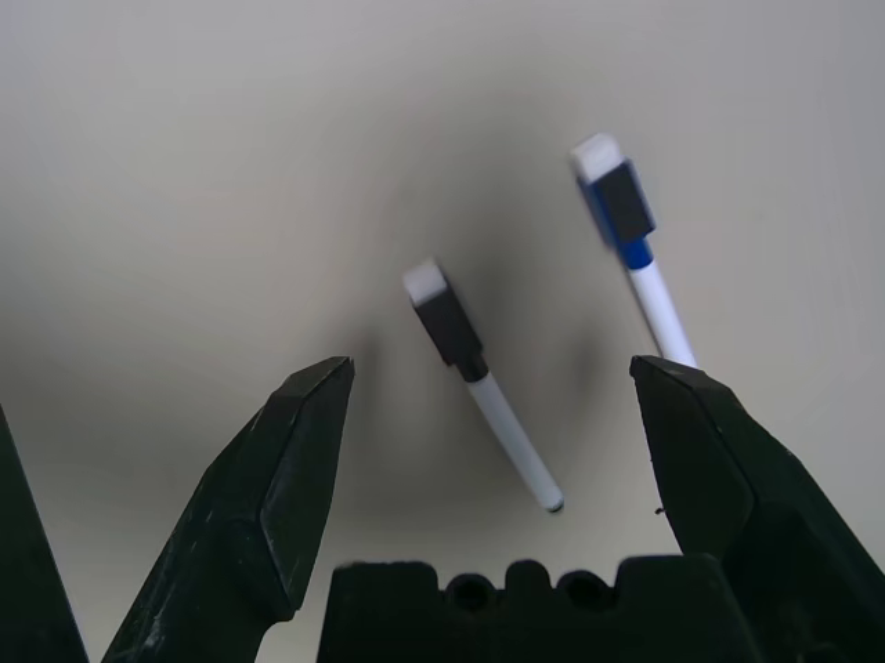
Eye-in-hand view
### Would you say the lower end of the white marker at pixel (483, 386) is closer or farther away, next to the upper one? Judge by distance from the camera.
farther away

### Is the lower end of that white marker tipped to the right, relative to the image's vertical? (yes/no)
yes

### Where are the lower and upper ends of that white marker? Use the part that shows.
(556, 512) and (415, 267)

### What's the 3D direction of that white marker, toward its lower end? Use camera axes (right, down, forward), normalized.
x=0.43, y=0.74, z=0.52

